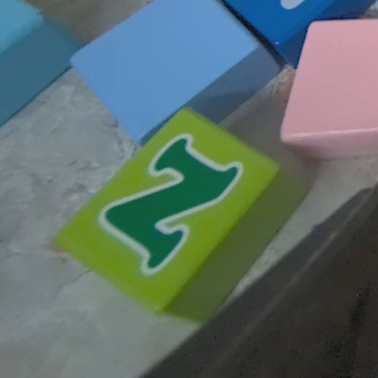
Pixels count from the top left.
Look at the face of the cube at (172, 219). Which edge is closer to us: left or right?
Right.
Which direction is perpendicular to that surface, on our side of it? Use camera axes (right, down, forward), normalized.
[-0.42, -0.33, -0.84]
